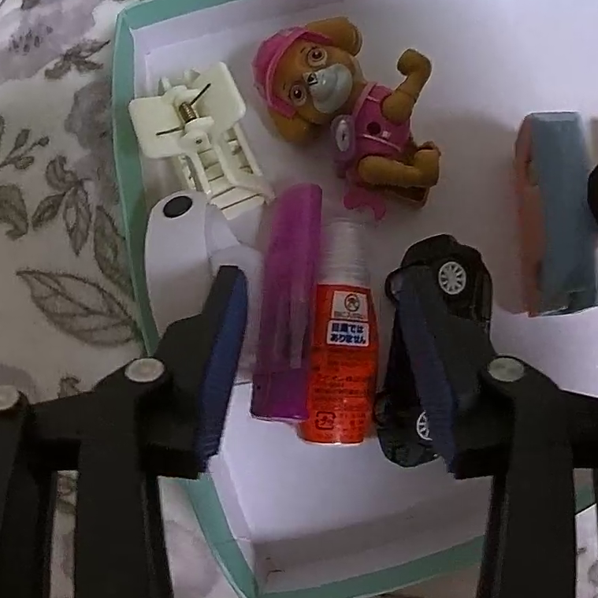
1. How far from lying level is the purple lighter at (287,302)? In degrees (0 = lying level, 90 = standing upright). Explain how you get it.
Ends: upper (299,183); lower (276,420)
Axis, lower to upper (right, down, forward): [0.08, -0.95, 0.31]
Up: [-0.06, -0.11, -0.99]
Result: 12°
